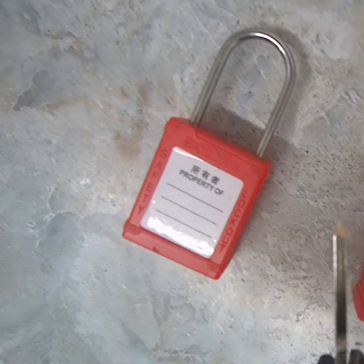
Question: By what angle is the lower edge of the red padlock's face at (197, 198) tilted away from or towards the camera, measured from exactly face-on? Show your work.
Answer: Normal (right, down, forward): (-0.33, 0.14, -0.93)
Result: Away by 11 deg.

